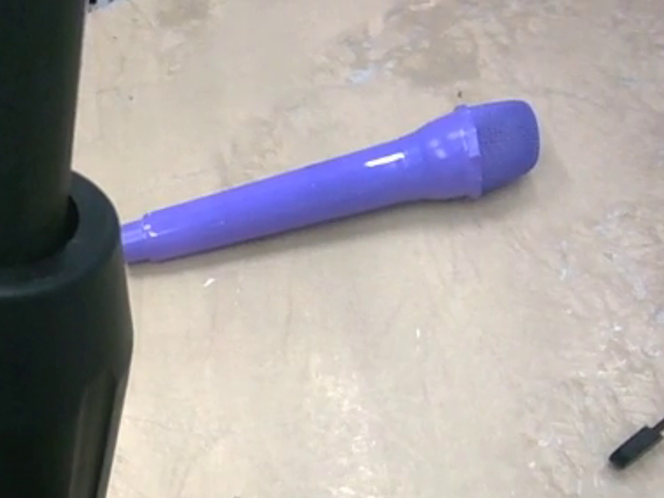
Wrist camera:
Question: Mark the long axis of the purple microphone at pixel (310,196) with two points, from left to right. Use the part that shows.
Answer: (122,246) and (539,136)

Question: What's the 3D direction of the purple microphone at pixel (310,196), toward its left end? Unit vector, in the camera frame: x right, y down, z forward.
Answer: [-0.98, 0.20, 0.03]

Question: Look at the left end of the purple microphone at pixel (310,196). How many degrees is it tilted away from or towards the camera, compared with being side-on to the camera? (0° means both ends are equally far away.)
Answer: 3 degrees away from the camera

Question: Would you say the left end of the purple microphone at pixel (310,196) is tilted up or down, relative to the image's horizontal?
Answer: down

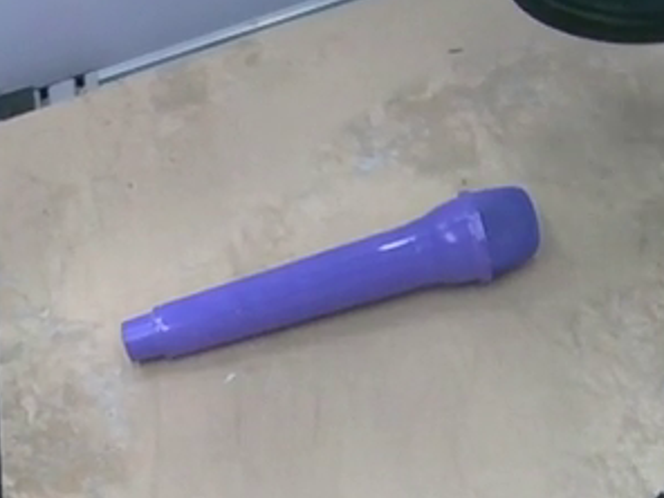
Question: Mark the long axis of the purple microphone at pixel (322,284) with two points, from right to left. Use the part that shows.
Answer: (537,220) and (124,343)

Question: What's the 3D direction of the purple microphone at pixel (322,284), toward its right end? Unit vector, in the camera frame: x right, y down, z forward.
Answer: [0.96, -0.28, -0.03]

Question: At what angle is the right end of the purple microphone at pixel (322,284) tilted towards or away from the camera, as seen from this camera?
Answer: 3 degrees towards the camera

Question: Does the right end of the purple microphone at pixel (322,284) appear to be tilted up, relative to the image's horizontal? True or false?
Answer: true

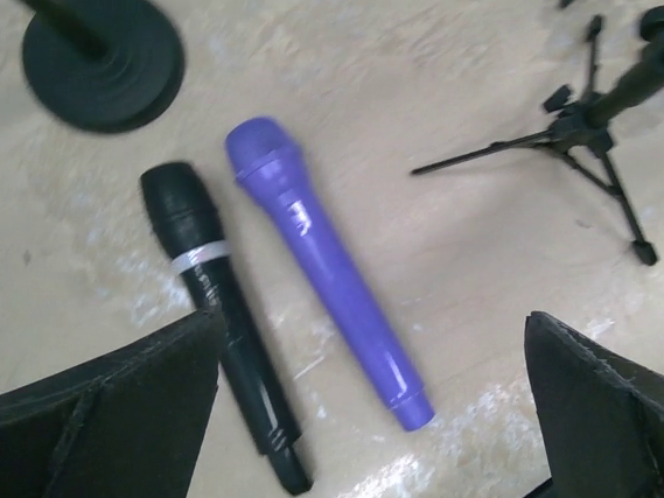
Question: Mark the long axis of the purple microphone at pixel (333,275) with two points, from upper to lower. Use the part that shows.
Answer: (243,122) and (422,426)

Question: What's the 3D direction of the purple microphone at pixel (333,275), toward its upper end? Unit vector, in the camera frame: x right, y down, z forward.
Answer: [-0.50, -0.86, 0.02]

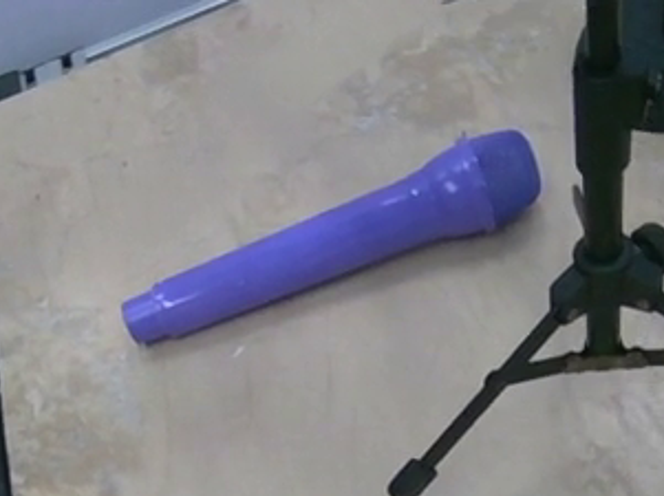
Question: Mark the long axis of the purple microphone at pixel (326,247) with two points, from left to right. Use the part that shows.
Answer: (129,330) and (535,161)

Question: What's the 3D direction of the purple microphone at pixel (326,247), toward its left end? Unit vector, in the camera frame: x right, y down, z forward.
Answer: [-0.93, 0.37, 0.06]

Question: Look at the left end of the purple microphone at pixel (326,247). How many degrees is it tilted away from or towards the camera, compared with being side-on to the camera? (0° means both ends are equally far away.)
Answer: 4 degrees away from the camera

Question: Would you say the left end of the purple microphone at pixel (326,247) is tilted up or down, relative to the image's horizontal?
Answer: down

